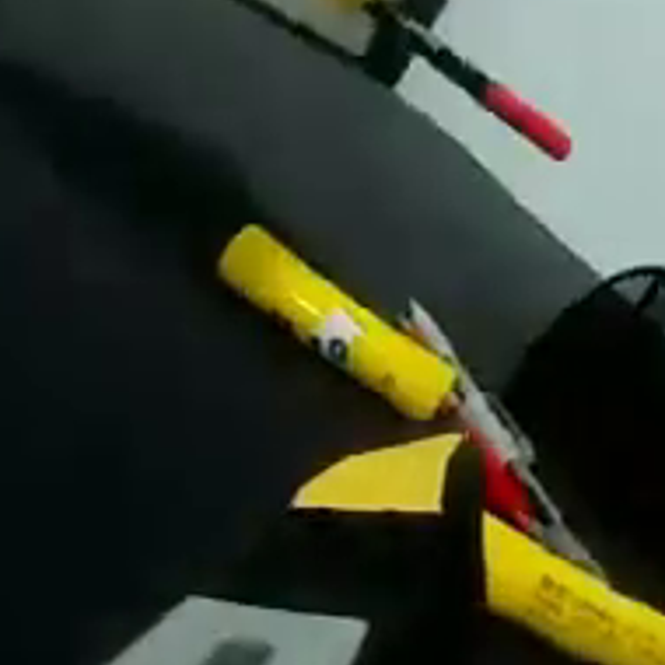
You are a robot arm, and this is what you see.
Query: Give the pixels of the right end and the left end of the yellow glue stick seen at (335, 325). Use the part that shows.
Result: (447, 400) and (228, 242)
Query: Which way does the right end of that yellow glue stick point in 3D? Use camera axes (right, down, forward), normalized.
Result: [0.83, 0.55, -0.11]
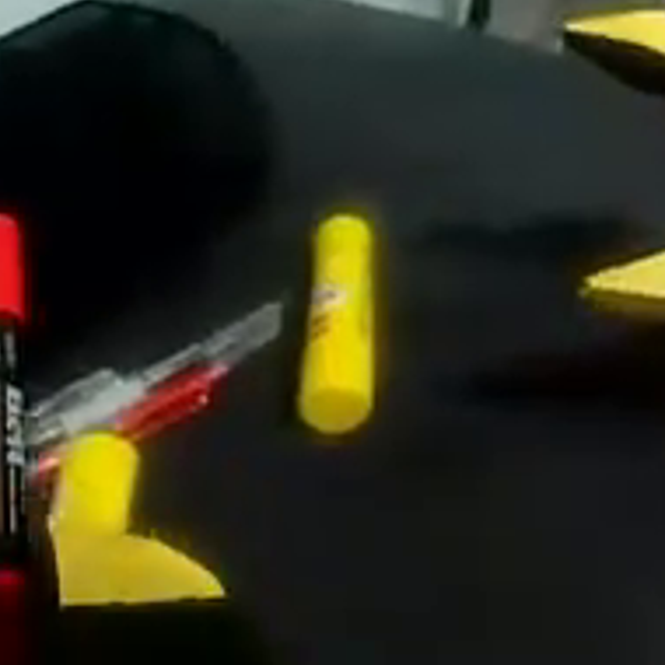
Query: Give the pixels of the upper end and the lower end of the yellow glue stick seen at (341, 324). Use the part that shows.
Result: (345, 215) and (331, 432)
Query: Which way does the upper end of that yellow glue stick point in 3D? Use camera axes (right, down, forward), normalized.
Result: [0.05, -0.73, 0.68]
